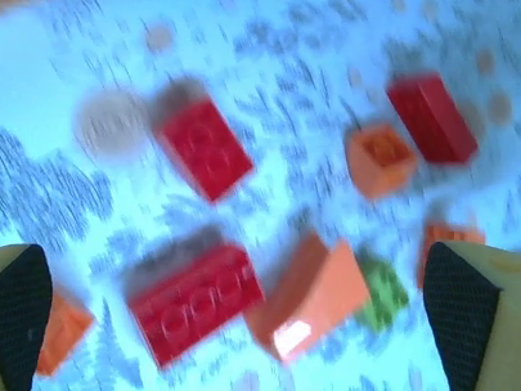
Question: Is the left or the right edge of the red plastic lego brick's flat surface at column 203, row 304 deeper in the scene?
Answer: Right.

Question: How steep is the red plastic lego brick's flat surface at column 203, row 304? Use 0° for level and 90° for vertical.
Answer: 4 degrees.

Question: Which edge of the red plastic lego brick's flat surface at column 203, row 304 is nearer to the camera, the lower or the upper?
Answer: Upper.

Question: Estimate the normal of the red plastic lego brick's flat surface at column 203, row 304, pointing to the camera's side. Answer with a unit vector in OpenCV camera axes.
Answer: [0.44, 0.14, -0.89]

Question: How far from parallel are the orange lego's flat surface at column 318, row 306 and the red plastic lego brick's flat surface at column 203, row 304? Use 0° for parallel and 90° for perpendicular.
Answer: 3 degrees.

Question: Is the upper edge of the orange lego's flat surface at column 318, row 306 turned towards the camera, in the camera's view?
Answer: Yep.

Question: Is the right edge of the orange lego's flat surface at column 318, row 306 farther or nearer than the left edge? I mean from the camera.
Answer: Farther.

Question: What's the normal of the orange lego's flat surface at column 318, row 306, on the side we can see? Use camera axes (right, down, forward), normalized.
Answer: [0.46, 0.08, -0.88]

